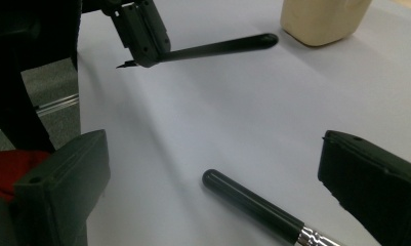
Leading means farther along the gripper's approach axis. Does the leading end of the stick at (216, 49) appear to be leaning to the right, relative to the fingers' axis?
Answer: No
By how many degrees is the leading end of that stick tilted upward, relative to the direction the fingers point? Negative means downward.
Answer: -6
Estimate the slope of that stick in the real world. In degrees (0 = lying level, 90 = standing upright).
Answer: 28°
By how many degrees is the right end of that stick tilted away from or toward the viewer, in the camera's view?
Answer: 57° toward
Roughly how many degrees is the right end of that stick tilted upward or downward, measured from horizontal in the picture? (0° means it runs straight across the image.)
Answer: 9° up
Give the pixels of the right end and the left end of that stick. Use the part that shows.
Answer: (278, 40) and (158, 57)
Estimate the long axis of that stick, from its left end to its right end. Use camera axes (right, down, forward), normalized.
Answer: x=0.57, y=0.18, z=-0.80
